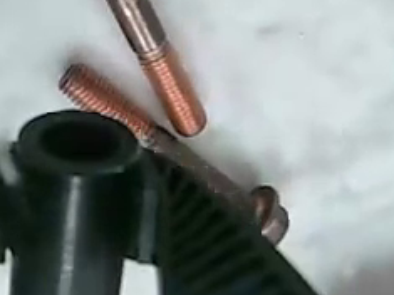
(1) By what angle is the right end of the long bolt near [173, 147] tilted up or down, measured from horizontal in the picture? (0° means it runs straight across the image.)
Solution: 35° down
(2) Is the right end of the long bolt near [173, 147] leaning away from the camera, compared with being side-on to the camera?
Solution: Yes
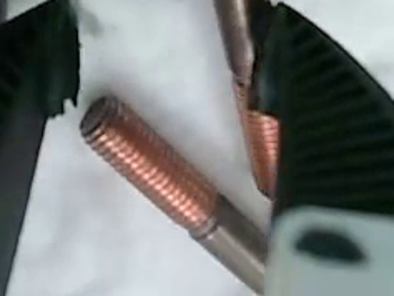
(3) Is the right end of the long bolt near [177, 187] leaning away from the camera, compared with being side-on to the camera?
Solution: Yes
